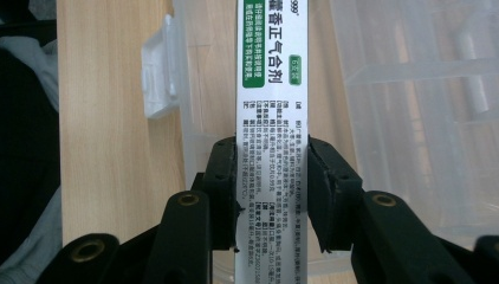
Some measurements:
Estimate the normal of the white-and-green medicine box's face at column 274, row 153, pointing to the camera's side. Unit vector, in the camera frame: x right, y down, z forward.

(0.03, -0.03, -1.00)

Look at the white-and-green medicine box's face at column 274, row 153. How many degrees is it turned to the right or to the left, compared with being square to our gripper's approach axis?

to the right by 1°

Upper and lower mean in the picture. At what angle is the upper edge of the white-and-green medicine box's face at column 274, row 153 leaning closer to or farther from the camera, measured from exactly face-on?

0°

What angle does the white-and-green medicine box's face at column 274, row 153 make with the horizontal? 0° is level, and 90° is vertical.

7°

